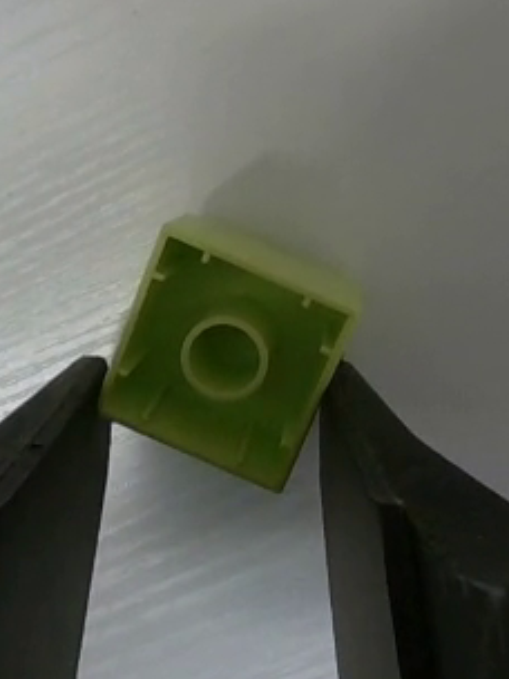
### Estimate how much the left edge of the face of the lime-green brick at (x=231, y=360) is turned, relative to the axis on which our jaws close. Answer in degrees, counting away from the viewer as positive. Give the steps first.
Normal (right, down, forward): (-0.08, 0.18, -0.98)
Line between the fingertips: (1.00, 0.00, 0.00)
Result: 5

